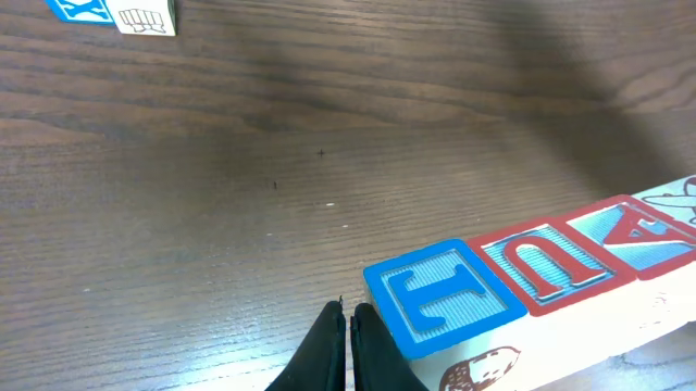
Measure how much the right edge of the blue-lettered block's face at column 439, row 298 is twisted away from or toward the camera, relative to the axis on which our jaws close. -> 6 degrees toward the camera
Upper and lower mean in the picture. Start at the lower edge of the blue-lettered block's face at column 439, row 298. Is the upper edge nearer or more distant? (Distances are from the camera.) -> More distant
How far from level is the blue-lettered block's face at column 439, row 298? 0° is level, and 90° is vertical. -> 51 degrees
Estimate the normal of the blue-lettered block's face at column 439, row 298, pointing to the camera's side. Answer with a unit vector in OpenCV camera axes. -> x=-0.11, y=-0.81, z=-0.58
